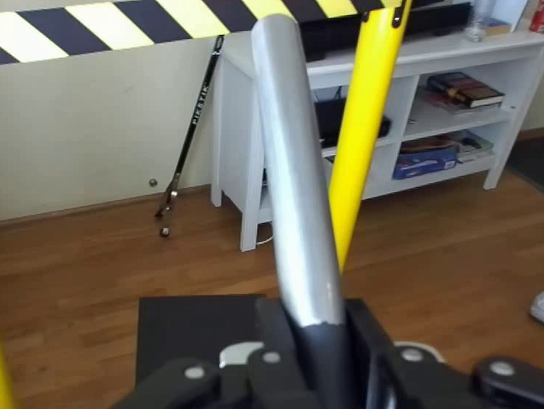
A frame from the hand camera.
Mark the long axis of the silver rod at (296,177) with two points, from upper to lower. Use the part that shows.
(274,15) and (316,327)
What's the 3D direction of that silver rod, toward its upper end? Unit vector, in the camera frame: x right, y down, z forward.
[-0.11, -0.91, 0.41]
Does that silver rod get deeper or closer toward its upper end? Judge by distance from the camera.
Deeper
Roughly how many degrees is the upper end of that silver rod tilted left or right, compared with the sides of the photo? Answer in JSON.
{"direction": "left", "degrees": 8}
